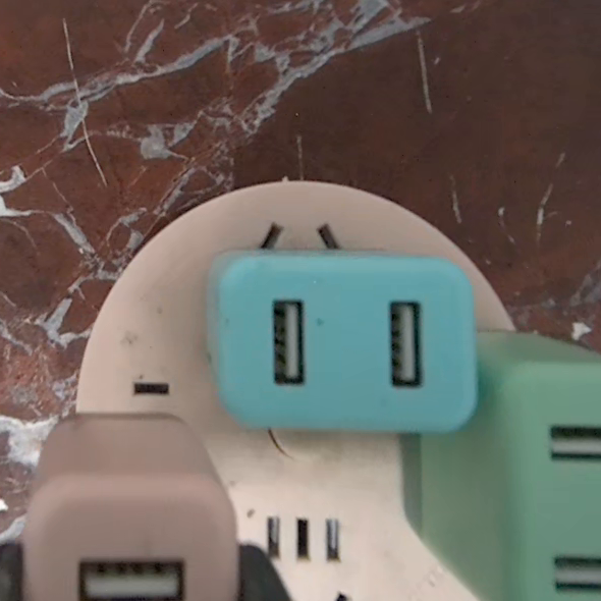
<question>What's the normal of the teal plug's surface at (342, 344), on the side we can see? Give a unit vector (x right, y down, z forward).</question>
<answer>(0.17, 0.08, -0.98)</answer>
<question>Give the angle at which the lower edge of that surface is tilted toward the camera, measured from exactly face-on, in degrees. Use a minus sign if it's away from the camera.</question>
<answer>-8</answer>
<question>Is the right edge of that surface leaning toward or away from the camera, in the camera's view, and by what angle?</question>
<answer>Away by 13 deg.</answer>
